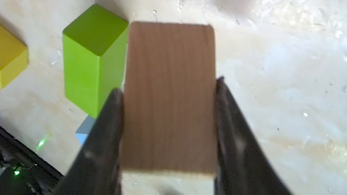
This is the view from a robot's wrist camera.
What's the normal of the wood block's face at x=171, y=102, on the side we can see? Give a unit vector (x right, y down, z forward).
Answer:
[0.04, 0.09, -1.00]
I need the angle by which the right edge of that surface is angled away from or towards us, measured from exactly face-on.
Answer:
2° away from us
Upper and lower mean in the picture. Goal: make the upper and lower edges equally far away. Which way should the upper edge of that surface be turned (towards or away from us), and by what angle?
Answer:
Turn it 6° away from us
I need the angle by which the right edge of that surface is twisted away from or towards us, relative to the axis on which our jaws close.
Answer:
1° away from us
